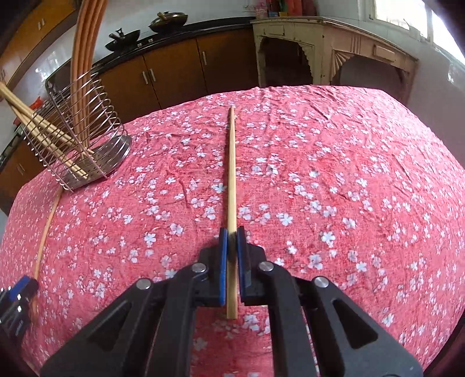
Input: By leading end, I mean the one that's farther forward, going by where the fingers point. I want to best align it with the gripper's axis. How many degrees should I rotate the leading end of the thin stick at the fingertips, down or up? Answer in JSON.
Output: {"turn": "down", "degrees": 37}
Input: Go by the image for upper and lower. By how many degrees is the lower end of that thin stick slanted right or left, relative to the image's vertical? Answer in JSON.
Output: {"direction": "none", "degrees": 0}
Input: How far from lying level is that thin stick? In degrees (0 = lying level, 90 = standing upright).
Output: 0°.
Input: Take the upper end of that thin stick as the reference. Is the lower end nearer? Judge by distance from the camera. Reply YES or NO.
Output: YES
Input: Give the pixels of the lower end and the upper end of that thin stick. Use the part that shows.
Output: (231, 319) and (232, 105)
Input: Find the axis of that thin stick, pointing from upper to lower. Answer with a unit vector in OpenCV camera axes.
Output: x=0.00, y=0.78, z=-0.62
